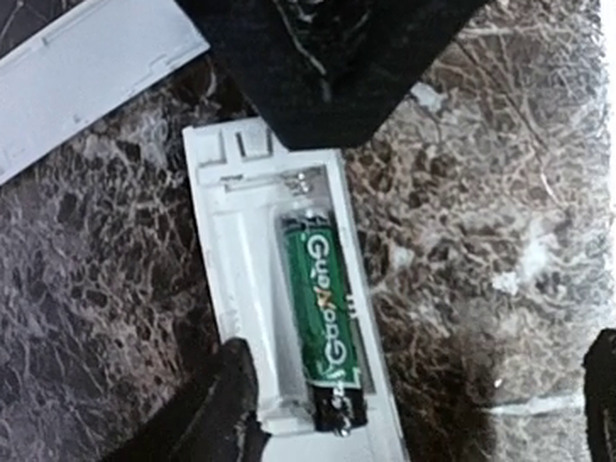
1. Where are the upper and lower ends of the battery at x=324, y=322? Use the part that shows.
x=307, y=209 and x=344, y=434
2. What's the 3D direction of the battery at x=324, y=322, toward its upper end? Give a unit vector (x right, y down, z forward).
x=-0.13, y=-0.98, z=0.15
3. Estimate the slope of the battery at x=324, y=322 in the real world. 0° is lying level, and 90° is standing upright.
10 degrees
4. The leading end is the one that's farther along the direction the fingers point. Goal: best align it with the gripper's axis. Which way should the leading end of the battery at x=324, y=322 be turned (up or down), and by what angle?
Turn it 42 degrees down
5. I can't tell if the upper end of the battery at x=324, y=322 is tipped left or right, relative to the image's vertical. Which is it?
Left
